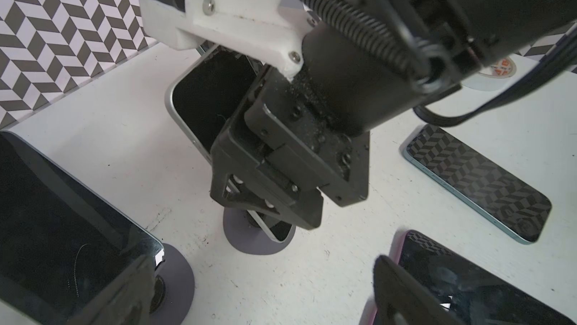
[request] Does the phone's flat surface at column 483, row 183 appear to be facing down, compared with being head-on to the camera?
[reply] no
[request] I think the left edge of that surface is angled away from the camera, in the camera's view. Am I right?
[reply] no
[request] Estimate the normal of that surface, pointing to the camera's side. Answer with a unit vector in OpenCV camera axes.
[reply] [0.08, -0.49, -0.87]
